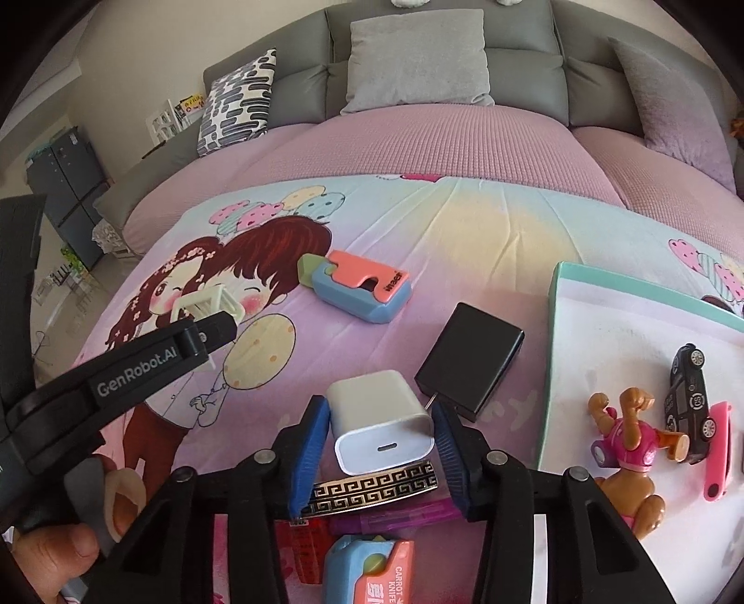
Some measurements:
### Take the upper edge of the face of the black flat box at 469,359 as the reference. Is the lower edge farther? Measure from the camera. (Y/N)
N

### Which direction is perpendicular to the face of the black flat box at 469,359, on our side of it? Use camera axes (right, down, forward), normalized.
x=-0.33, y=-0.52, z=-0.78

